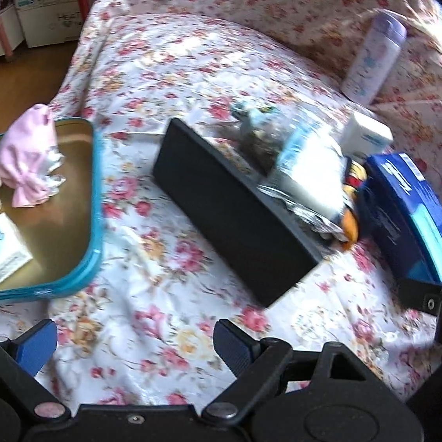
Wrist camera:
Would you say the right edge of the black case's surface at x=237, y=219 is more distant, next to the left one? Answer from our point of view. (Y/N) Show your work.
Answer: Normal (right, down, forward): [-0.62, 0.29, -0.73]
Result: N
